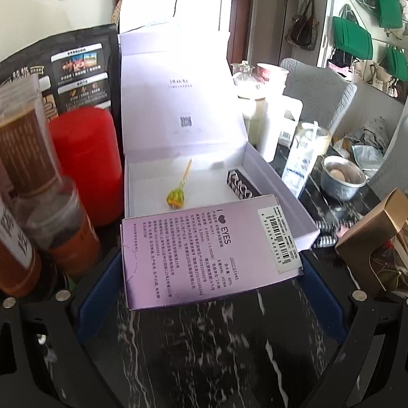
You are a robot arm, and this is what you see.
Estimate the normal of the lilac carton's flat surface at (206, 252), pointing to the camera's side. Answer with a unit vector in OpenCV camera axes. [0.00, -0.46, -0.89]
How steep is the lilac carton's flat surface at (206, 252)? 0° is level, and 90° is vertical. 17°
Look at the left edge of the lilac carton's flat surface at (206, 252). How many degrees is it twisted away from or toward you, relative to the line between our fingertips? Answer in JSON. {"direction": "none", "degrees": 0}
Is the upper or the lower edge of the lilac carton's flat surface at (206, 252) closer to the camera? the lower edge
